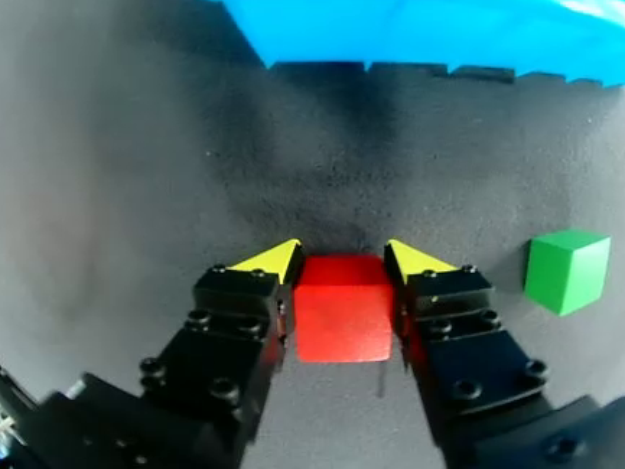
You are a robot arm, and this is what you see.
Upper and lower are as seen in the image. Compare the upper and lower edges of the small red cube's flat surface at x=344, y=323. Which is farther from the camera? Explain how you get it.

Normal (right, down, forward): x=-0.13, y=0.12, z=-0.98
Result: The lower edge

